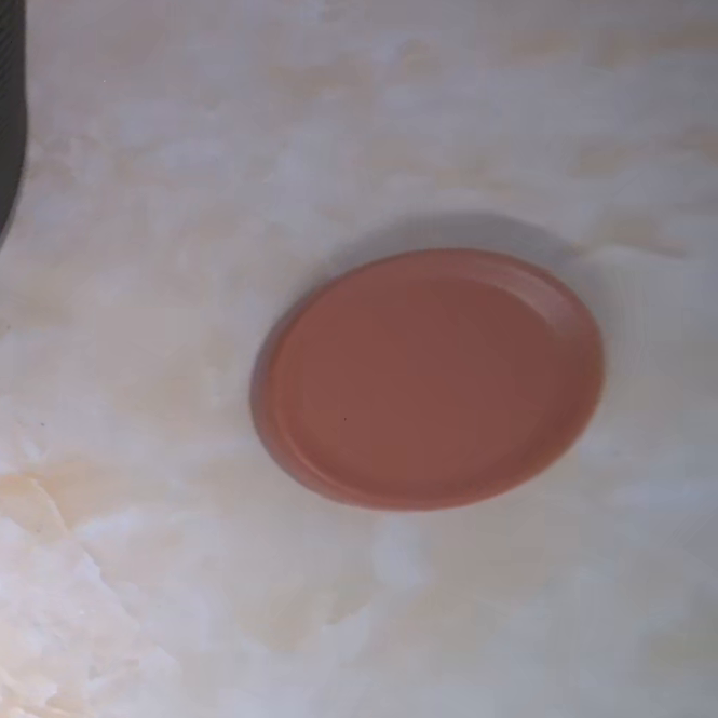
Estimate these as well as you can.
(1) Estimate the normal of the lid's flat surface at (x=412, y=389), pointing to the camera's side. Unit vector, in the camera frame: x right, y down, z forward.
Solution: x=0.22, y=-0.04, z=-0.98
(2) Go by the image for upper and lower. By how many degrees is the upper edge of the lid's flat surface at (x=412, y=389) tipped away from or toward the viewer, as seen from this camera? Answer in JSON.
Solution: {"direction": "none", "degrees": 0}
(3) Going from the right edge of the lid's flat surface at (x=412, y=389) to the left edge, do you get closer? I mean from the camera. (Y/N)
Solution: Y
